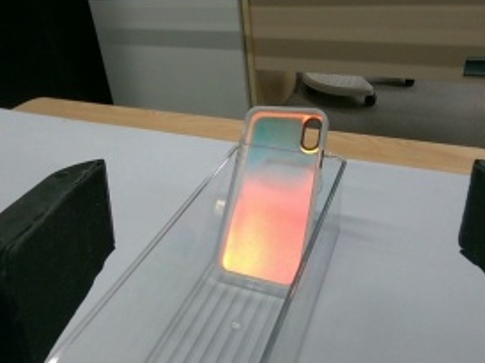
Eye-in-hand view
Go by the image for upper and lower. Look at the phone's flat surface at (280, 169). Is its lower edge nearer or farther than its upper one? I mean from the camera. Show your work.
Normal (right, down, forward): (-0.31, -0.30, -0.90)
Result: nearer
